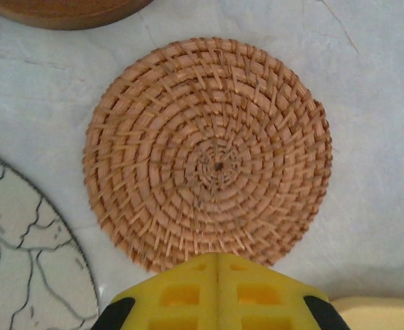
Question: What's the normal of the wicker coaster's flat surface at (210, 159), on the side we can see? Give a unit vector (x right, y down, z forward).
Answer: (0.11, 0.15, -0.98)

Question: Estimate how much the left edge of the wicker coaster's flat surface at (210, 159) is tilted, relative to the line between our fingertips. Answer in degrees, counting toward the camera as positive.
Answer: 9

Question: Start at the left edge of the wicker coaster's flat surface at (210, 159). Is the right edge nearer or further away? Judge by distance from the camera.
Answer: further away

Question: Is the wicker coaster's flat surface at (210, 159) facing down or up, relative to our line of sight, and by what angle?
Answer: down by 8°

